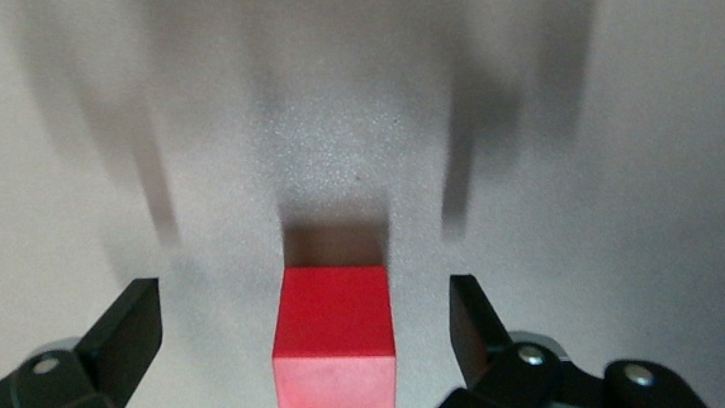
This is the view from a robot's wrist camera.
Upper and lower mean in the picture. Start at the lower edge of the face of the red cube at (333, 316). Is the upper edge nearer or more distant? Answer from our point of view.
more distant
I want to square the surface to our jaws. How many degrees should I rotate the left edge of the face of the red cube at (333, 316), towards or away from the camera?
0°
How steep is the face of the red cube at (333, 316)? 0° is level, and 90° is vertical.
88°
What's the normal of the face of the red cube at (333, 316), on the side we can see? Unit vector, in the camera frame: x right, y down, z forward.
(0.01, -0.81, -0.58)
